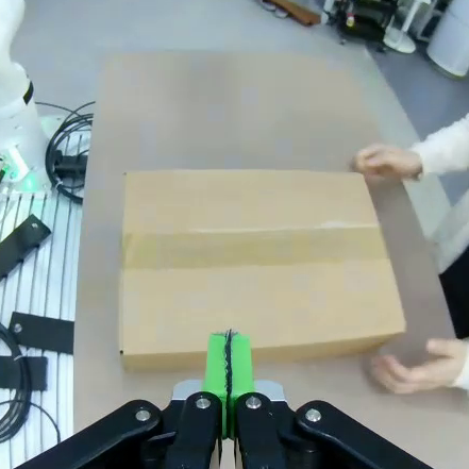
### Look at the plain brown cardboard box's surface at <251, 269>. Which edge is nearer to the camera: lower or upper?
the lower edge

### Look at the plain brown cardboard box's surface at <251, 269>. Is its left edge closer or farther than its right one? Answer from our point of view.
closer

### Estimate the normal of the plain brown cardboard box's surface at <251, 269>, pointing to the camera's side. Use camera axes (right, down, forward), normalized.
[0.14, -0.51, -0.85]

